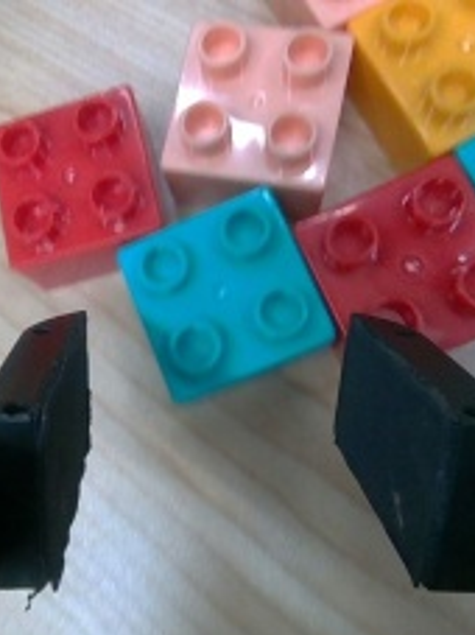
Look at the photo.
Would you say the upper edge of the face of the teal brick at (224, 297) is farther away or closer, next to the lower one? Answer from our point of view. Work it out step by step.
Normal (right, down, forward): x=-0.05, y=-0.13, z=-0.99
Result: Farther away
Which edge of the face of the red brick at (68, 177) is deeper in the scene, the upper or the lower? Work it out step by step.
Normal (right, down, forward): x=-0.02, y=-0.16, z=-0.99
Result: Upper
